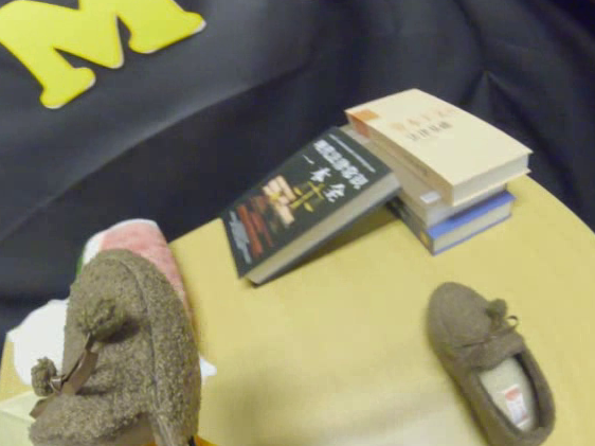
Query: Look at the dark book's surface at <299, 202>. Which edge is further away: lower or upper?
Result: Upper.
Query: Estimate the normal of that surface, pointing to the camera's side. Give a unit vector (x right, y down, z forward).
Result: x=-0.52, y=-0.50, z=-0.69
